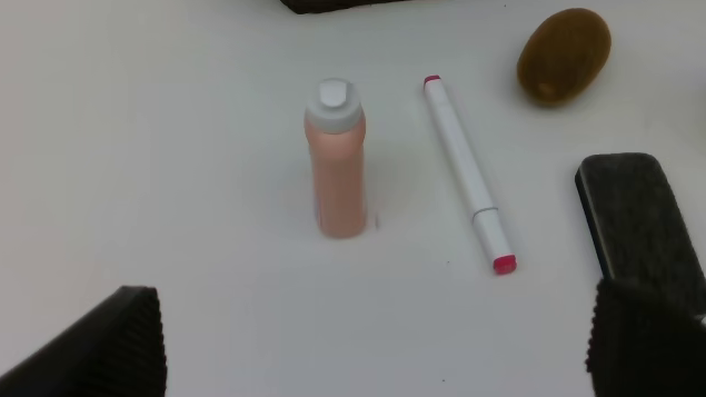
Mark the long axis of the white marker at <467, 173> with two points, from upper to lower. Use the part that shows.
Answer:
<428, 76> and <508, 273>
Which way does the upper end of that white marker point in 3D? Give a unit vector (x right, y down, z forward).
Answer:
x=-0.23, y=-0.83, z=0.51
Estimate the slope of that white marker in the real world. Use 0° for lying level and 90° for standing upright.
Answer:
0°
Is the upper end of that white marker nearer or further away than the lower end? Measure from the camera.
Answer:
further away
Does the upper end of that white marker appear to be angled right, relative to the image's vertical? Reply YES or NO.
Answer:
NO
